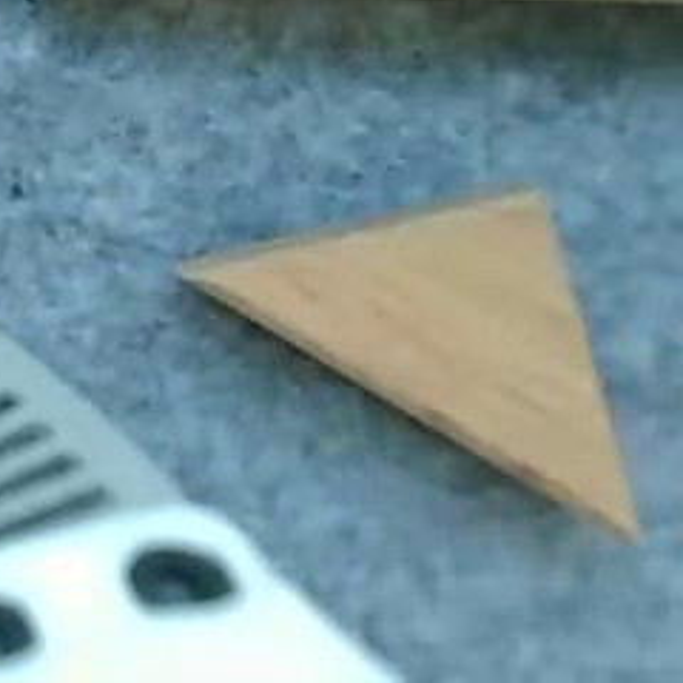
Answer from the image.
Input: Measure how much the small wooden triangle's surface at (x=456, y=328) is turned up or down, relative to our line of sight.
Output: 6 degrees down
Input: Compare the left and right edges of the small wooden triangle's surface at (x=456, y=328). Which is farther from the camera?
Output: right
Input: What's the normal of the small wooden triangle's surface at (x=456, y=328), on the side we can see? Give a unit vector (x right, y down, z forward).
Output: (0.30, 0.12, -0.95)
